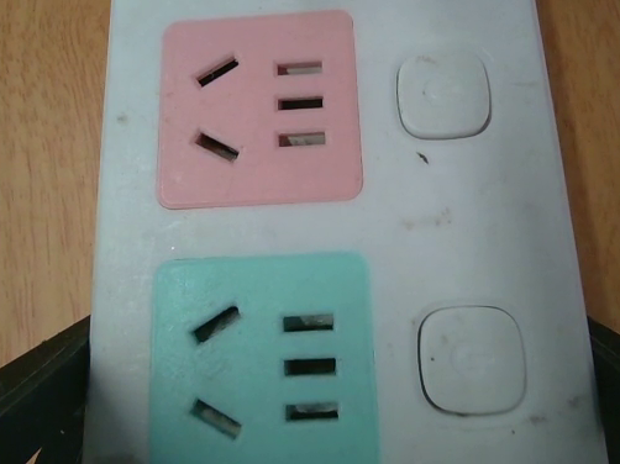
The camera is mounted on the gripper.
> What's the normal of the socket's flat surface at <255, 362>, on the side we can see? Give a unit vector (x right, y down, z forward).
(-0.11, -0.08, -0.99)
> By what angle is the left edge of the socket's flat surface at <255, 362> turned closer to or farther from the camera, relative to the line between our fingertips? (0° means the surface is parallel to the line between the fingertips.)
Farther by 3 deg
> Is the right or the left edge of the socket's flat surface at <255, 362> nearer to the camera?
Right
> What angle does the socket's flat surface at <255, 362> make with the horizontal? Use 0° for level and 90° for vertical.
0 deg
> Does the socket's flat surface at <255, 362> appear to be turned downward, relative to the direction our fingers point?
No
